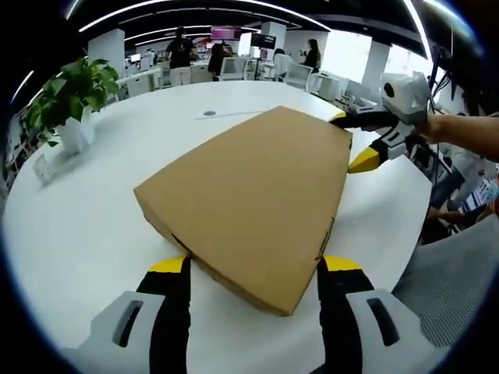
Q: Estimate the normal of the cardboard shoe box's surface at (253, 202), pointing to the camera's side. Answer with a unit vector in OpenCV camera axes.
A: (0.09, -0.69, -0.72)
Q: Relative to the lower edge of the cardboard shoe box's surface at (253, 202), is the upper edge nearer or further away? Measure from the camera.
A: further away
